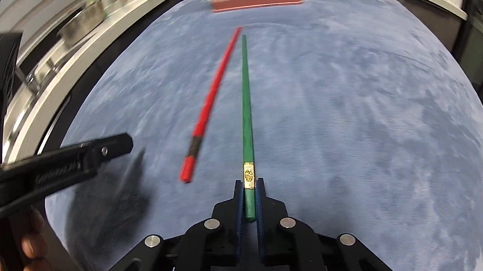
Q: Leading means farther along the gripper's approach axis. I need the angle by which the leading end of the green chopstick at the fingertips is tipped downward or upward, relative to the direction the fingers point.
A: up by 41°
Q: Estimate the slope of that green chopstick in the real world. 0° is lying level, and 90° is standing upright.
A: 2°
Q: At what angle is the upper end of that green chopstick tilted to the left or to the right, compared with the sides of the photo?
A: left by 2°
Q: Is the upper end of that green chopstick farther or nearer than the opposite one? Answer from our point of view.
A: farther
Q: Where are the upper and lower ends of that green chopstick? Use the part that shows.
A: (244, 34) and (251, 222)
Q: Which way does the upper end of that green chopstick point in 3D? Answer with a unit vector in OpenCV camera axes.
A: [-0.01, -0.81, 0.58]
